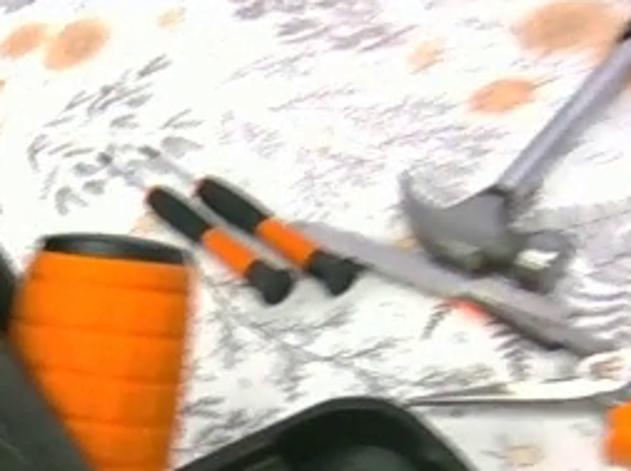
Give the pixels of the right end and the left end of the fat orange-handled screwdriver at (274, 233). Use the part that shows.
(352, 284) and (197, 182)
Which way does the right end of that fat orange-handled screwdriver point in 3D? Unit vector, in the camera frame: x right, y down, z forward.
x=0.68, y=0.46, z=-0.58
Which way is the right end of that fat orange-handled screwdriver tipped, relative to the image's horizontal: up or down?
Down
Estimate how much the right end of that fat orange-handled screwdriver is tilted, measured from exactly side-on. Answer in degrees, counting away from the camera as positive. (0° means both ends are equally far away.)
-37
